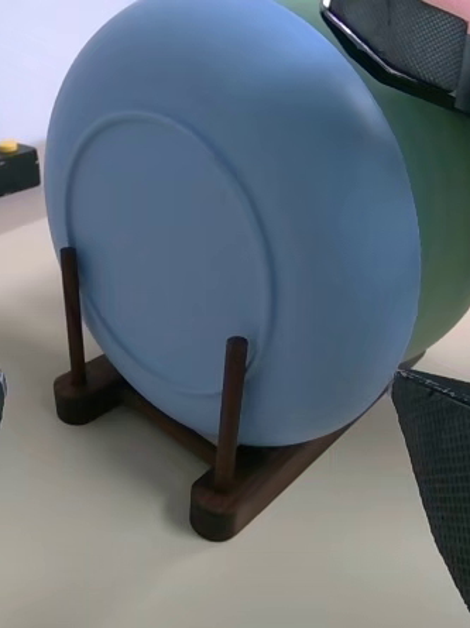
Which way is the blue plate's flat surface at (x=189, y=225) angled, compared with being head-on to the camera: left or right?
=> left
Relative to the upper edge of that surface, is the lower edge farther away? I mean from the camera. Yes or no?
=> yes
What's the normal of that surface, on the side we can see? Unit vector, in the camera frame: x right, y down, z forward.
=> x=-0.62, y=0.36, z=-0.70
